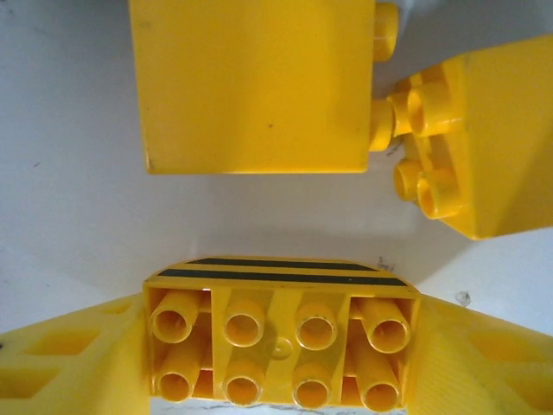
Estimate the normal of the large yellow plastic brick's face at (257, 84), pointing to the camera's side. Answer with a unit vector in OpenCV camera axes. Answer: x=-0.04, y=0.25, z=-0.97
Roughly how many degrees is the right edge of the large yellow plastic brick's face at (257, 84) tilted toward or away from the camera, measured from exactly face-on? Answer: toward the camera by 6°
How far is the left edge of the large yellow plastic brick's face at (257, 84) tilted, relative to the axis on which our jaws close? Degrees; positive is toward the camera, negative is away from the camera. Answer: -2
